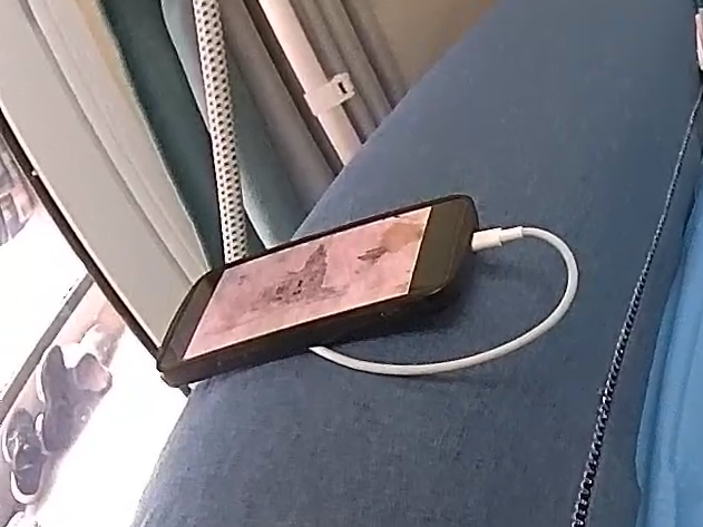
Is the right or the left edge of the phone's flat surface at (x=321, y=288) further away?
The left edge.
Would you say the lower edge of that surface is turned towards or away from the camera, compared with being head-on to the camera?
Towards the camera.
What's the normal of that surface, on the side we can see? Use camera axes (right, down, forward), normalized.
[-0.40, -0.78, -0.48]
